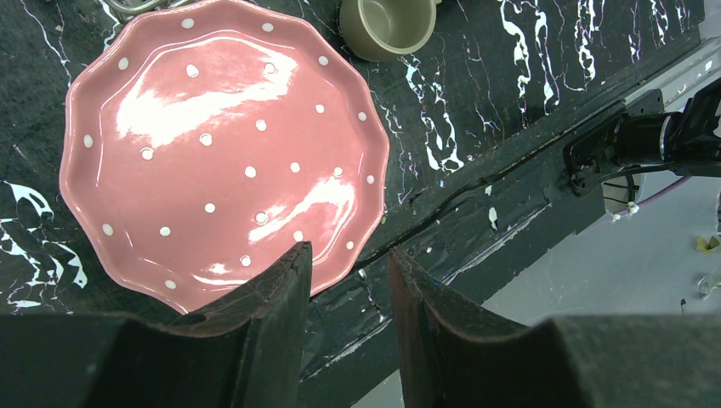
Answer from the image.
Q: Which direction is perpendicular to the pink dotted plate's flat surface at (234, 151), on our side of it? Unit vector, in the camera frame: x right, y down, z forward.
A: (0.48, 0.07, -0.88)
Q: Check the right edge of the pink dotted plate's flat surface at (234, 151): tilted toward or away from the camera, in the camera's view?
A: away
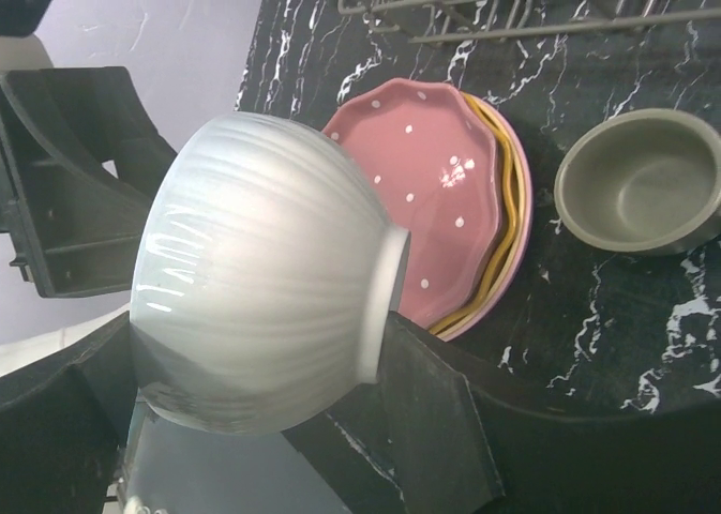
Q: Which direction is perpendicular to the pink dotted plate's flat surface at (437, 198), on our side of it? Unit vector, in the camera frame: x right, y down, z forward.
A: (-0.69, -0.13, -0.71)
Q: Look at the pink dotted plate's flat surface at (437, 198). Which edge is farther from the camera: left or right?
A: left
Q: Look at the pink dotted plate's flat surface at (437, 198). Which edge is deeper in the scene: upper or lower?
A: upper
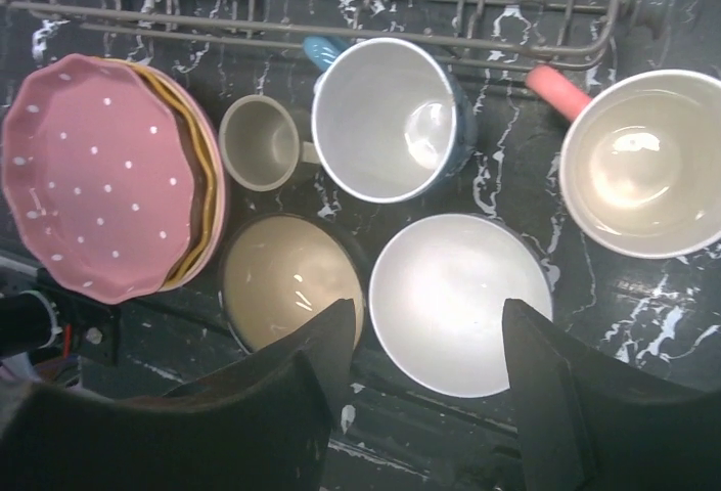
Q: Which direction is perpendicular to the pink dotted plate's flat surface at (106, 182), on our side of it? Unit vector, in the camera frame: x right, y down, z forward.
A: (-0.39, 0.17, -0.90)
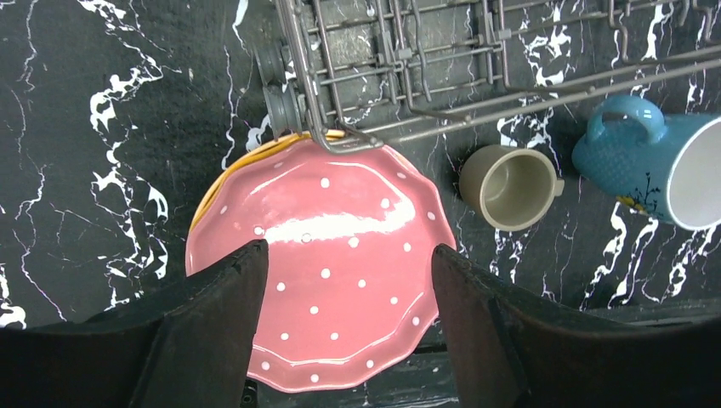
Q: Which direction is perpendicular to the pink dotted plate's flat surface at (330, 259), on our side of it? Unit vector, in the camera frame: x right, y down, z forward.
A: (0.27, 0.26, -0.93)
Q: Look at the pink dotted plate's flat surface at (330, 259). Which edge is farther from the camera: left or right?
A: right
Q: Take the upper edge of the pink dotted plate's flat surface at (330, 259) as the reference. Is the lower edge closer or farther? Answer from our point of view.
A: farther
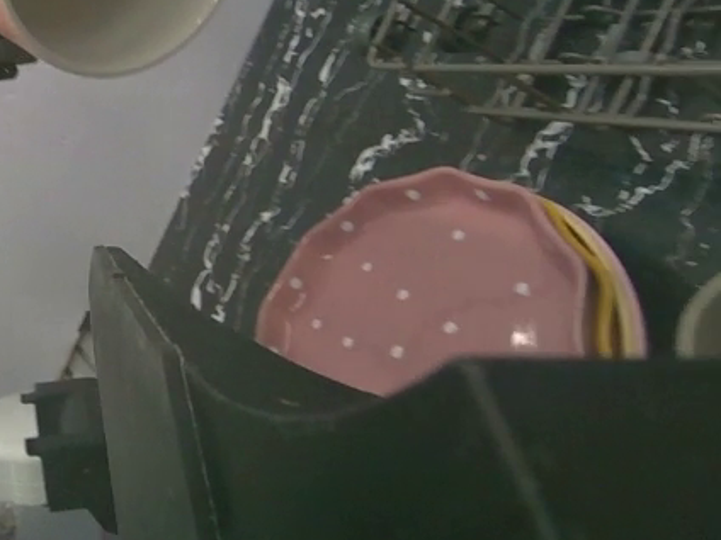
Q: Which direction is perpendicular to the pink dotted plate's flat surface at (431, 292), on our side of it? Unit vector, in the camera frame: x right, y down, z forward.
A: (-0.64, -0.36, -0.68)
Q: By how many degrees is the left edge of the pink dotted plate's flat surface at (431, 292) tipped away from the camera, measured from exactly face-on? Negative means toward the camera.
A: 39
